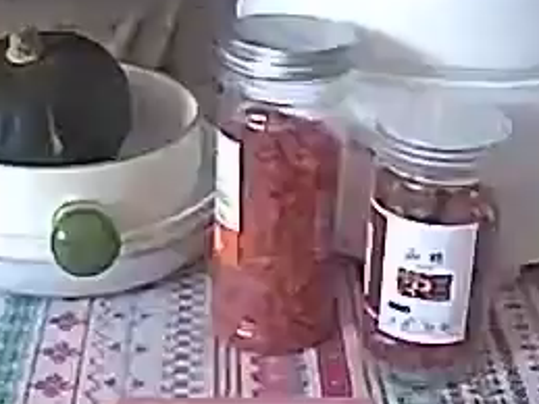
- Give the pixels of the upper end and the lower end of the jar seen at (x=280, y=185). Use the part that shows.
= (x=291, y=16) and (x=271, y=353)
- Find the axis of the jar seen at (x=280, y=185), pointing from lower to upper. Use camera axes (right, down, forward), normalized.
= (0.05, -0.94, -0.34)
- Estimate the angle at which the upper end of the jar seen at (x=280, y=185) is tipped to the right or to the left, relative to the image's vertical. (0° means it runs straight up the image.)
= 3 degrees right
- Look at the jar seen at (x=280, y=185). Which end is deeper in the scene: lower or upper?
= lower
